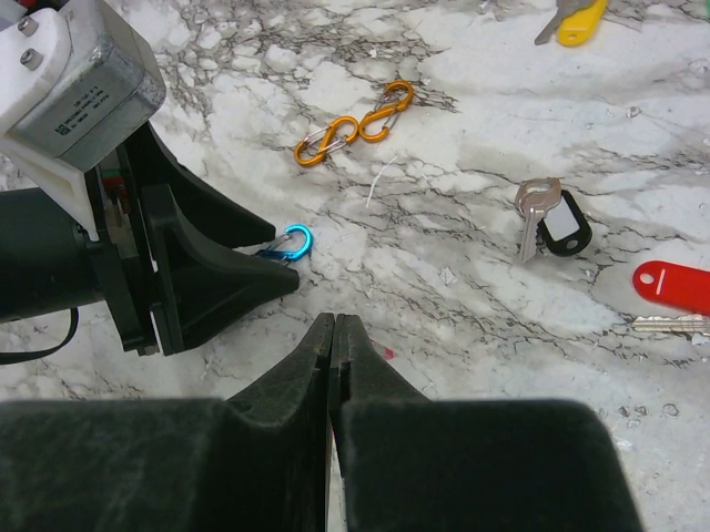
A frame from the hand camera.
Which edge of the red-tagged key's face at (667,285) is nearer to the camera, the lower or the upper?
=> The lower edge
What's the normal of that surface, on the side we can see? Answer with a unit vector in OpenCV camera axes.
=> x=-0.39, y=-0.42, z=-0.82
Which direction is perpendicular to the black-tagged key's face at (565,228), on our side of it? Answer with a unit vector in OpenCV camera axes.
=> x=-0.65, y=-0.55, z=-0.52
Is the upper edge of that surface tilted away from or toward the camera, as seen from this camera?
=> Away from the camera
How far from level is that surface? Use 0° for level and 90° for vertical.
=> 31 degrees
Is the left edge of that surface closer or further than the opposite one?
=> Further
